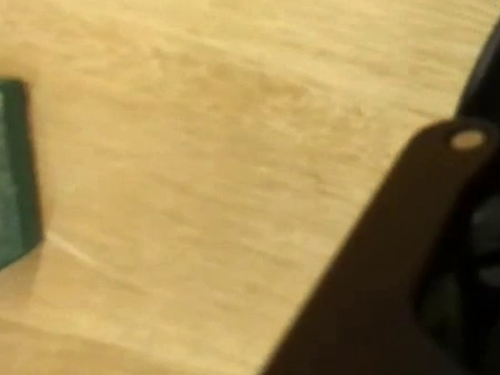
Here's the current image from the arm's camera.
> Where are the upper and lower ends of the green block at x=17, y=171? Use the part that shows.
x=12, y=79 and x=22, y=264
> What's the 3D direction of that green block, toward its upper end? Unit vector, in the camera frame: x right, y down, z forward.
[-0.09, -0.96, -0.26]
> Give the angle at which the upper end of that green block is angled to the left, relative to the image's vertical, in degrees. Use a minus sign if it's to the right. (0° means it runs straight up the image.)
3
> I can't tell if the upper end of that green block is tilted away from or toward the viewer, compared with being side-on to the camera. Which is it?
Toward.
